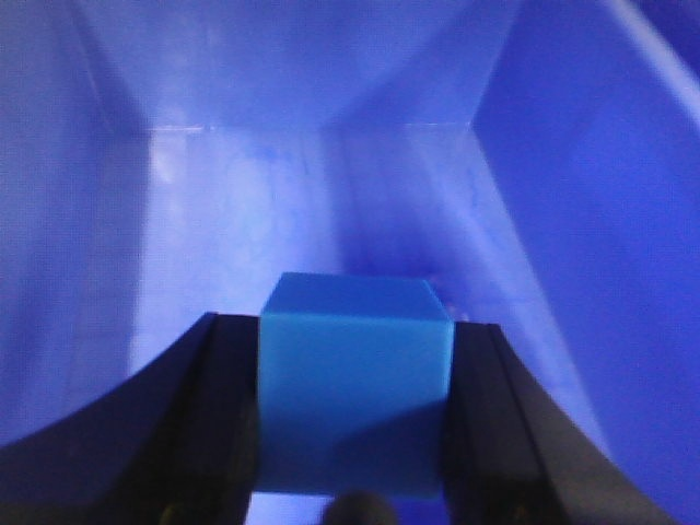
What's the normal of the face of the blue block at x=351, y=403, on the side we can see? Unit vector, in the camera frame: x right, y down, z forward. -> [0.04, 0.21, -0.98]
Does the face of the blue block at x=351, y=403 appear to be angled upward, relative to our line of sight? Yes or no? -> No
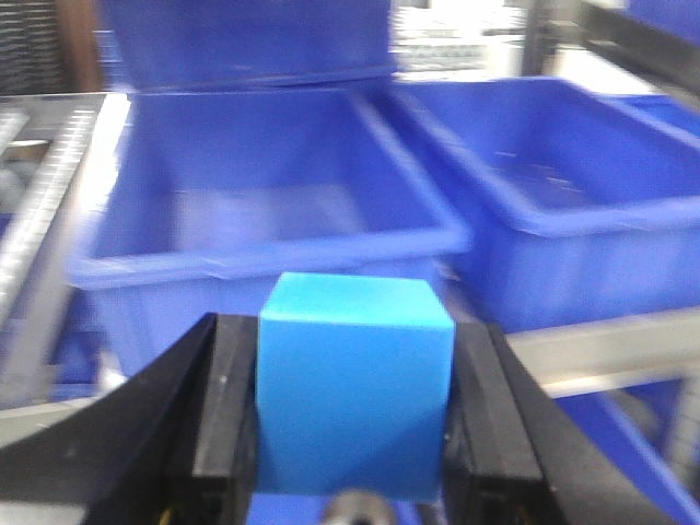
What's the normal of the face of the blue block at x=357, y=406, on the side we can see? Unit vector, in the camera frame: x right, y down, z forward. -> [0.00, 0.37, -0.93]
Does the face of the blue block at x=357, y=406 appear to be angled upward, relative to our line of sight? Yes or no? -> No
